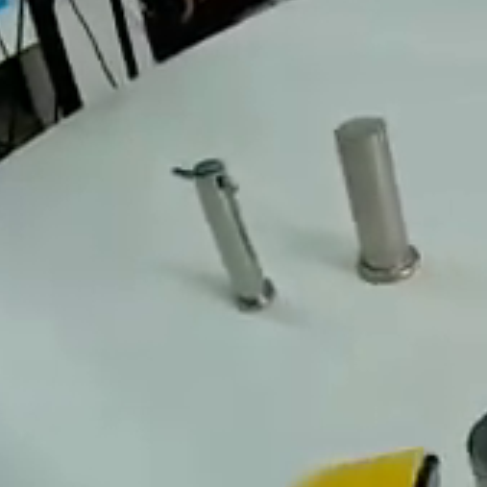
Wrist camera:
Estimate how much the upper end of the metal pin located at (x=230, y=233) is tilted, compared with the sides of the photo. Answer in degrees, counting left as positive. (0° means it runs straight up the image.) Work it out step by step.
Ends: upper (x=204, y=158); lower (x=258, y=308)
Result: 20
